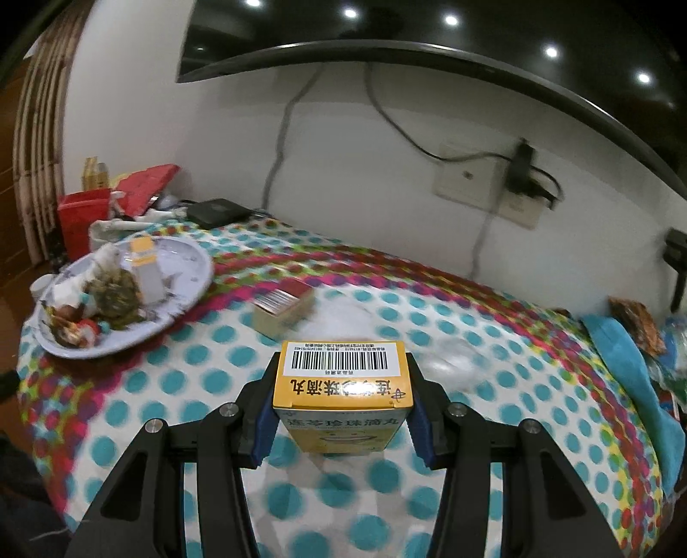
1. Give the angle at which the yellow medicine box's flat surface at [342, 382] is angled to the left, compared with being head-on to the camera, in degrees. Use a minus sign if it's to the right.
0
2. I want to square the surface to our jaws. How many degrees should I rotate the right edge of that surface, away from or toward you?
0 deg
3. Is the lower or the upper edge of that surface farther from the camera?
the upper edge
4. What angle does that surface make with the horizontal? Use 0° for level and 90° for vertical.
13 deg
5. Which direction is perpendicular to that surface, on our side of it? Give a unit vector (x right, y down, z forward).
(0.01, -0.76, -0.65)
